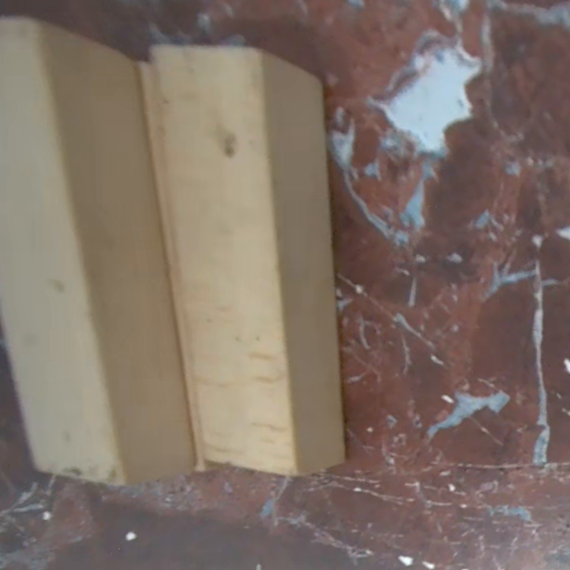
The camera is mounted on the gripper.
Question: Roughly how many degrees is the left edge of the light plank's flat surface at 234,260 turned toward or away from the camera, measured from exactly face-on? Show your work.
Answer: Normal (right, down, forward): x=-0.71, y=0.01, z=-0.70
Result: 49° away from the camera

